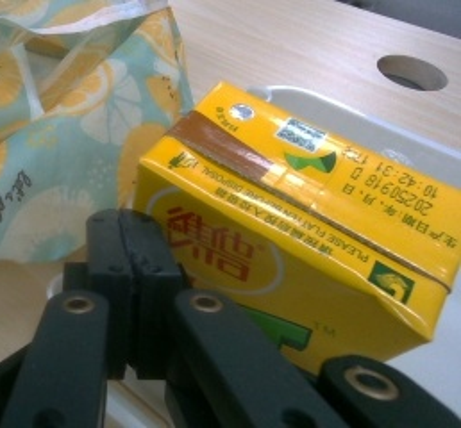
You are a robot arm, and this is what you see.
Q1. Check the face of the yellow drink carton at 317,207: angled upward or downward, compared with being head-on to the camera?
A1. Upward

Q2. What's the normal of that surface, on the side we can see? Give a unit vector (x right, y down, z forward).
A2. x=0.28, y=-0.49, z=-0.82

